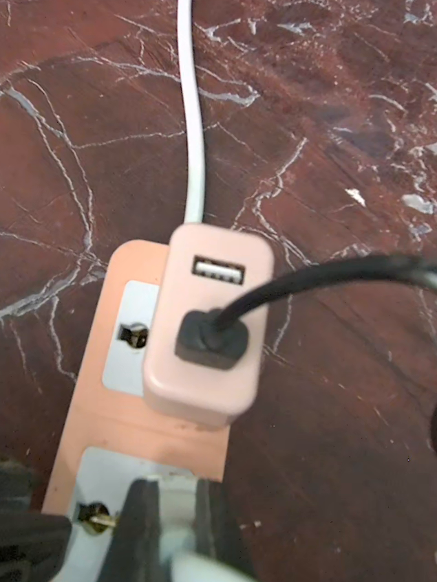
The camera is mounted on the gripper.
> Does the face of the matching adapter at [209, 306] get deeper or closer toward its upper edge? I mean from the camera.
deeper
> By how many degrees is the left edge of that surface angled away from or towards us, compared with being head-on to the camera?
towards us by 3°
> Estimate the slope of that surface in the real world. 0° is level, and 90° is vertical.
1°
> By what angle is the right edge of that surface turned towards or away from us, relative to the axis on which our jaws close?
towards us by 1°
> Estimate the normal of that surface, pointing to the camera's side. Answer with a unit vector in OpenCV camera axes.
[0.08, -0.31, -0.95]
